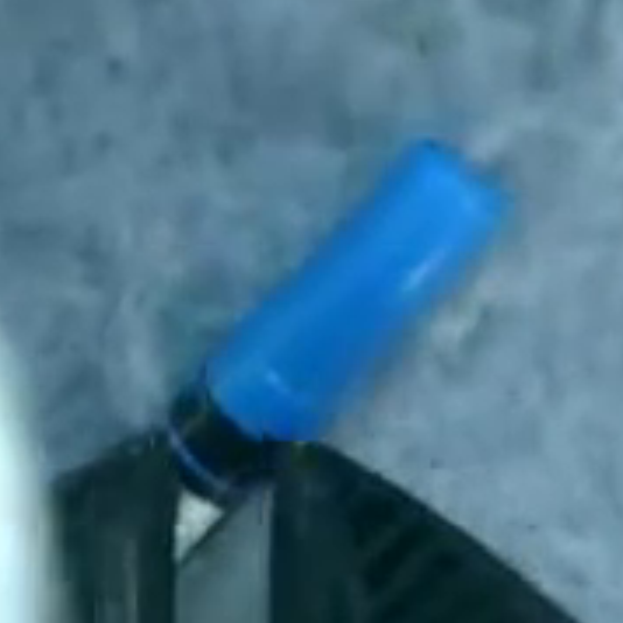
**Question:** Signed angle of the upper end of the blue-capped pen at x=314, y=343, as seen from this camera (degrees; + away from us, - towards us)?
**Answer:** -20

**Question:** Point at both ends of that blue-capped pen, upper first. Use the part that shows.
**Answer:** x=476, y=165 and x=148, y=525

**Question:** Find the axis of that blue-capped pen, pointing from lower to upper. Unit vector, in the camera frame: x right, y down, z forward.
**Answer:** x=0.63, y=-0.70, z=-0.33

